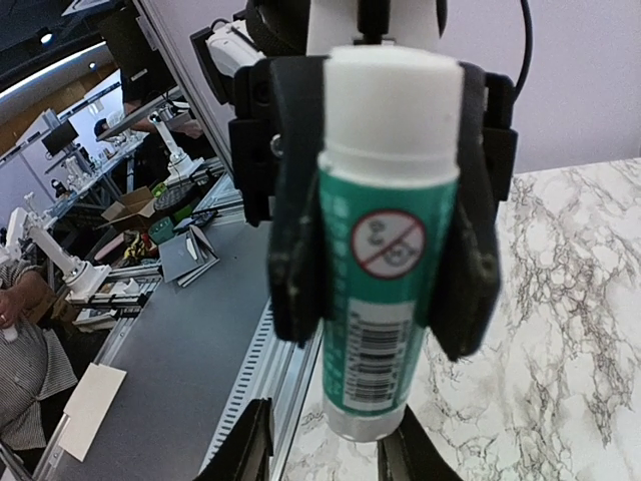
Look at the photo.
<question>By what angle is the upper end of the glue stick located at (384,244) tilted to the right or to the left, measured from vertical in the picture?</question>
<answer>6 degrees to the right.</answer>
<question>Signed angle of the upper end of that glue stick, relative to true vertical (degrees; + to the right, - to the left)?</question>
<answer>22</answer>
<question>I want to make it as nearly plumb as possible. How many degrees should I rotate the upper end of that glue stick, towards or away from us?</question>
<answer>Turn it 7 degrees towards us.</answer>
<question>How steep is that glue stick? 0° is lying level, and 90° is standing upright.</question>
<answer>67 degrees.</answer>
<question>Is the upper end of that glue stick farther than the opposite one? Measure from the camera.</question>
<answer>No.</answer>
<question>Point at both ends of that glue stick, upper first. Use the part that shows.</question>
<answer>(397,46) and (356,441)</answer>
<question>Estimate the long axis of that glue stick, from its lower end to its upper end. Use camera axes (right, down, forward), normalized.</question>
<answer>(0.00, -0.88, -0.47)</answer>
